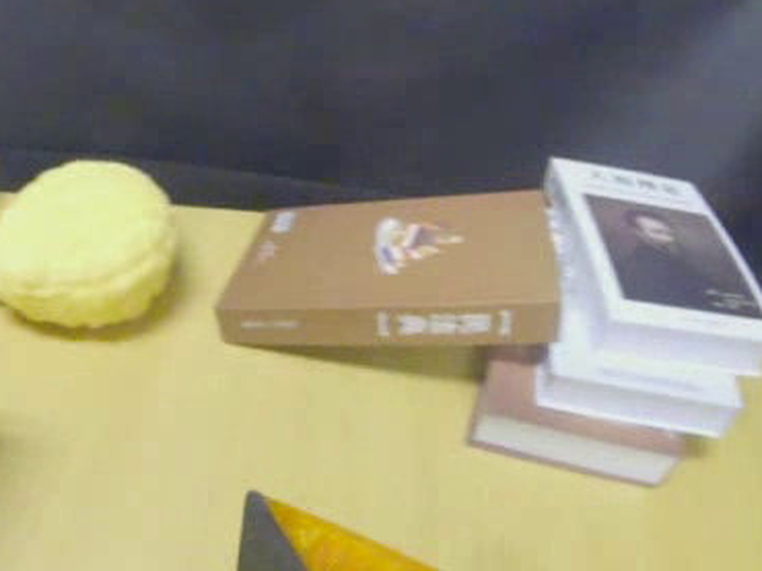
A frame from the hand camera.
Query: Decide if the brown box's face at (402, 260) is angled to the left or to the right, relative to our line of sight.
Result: to the left
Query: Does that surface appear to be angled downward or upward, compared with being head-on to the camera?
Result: upward
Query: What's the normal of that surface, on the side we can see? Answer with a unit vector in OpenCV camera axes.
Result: x=-0.13, y=-0.77, z=-0.62
